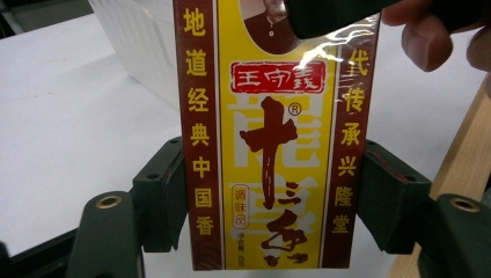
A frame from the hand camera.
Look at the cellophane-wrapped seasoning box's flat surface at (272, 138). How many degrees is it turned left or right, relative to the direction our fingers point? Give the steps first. Normal (right, down, forward): [0.01, 0.24, -0.97]
Fingers: [0.00, -0.30, 0.95]
Result: Right by 1 degree
